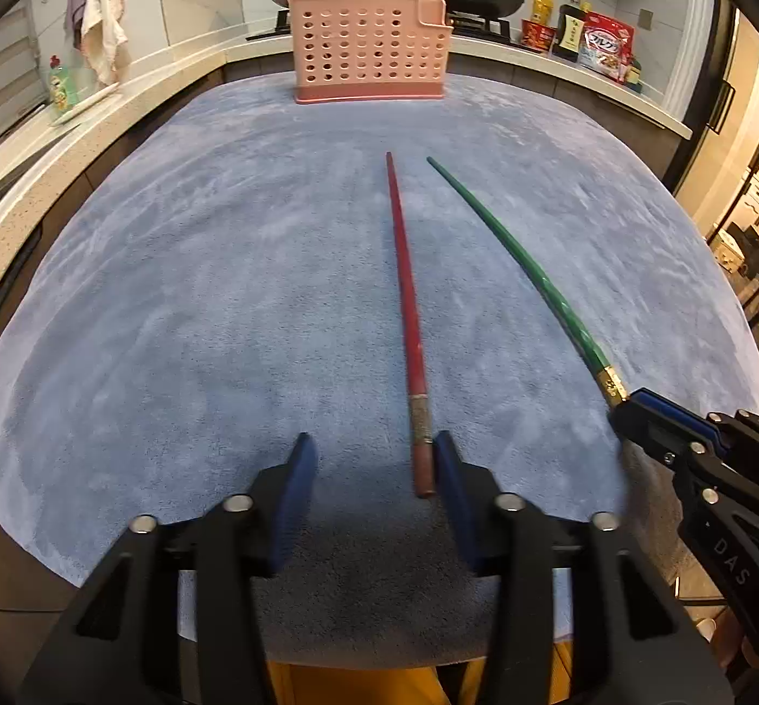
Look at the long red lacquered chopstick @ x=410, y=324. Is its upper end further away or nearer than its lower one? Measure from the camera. Further away.
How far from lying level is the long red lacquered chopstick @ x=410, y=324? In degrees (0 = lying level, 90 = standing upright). 1 degree.
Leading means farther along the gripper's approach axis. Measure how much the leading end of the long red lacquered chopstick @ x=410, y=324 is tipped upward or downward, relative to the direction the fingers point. 45 degrees upward.
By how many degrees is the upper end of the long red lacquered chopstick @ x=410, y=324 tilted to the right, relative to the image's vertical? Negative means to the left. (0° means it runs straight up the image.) -6
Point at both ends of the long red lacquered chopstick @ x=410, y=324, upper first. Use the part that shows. x=388, y=152 and x=425, y=497
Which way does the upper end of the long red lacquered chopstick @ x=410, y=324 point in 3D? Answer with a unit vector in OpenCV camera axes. [-0.04, -0.87, 0.49]
